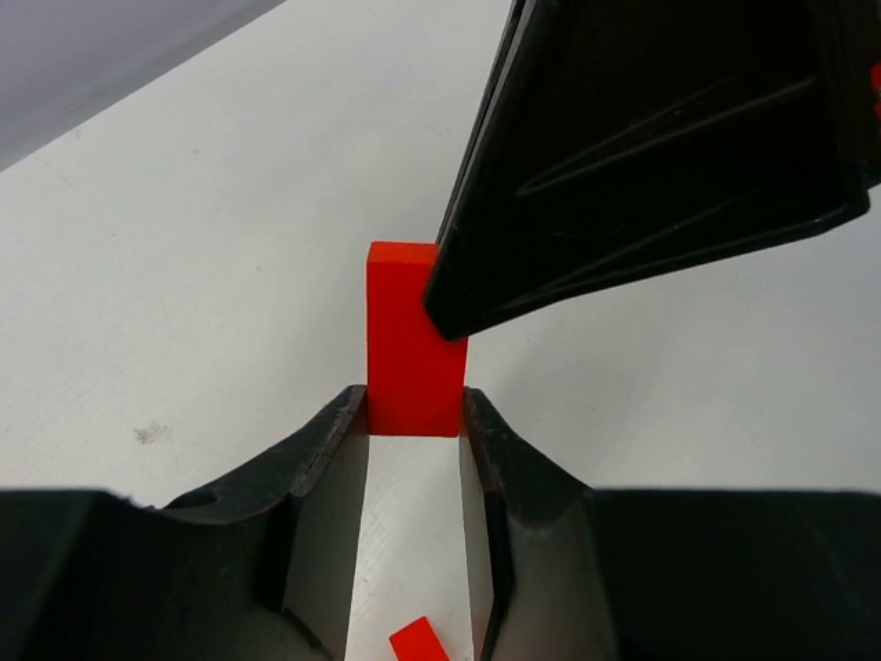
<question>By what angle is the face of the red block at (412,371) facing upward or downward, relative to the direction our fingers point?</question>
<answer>up by 28 degrees</answer>
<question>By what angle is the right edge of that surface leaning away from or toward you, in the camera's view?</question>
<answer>0 degrees</answer>
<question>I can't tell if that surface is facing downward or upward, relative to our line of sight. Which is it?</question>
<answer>down</answer>
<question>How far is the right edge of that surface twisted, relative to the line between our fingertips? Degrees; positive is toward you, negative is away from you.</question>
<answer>-2</answer>
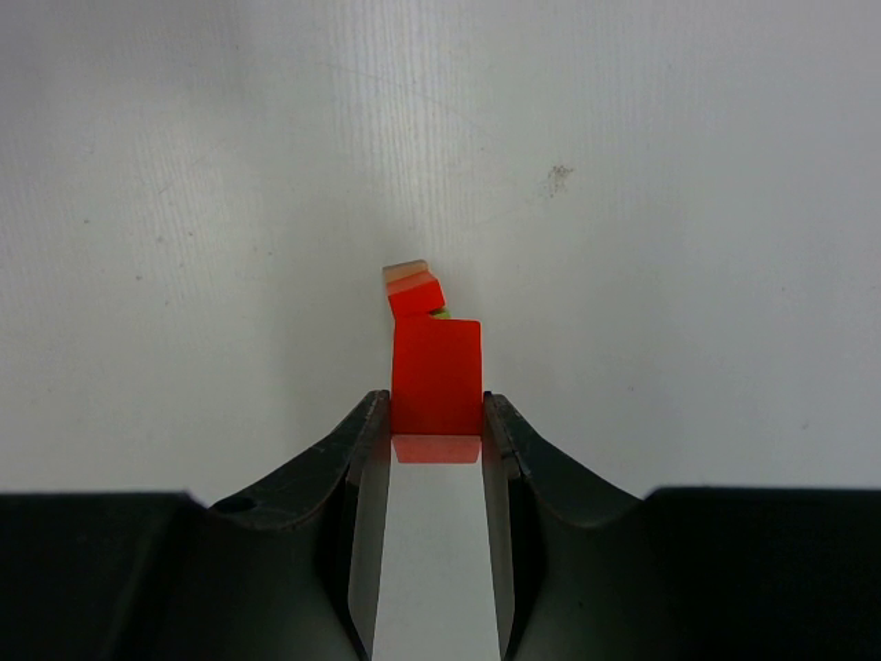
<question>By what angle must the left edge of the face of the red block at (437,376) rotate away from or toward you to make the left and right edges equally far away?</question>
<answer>turn it away from me by 3 degrees</answer>
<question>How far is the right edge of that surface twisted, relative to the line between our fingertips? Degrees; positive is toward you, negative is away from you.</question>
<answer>-4</answer>
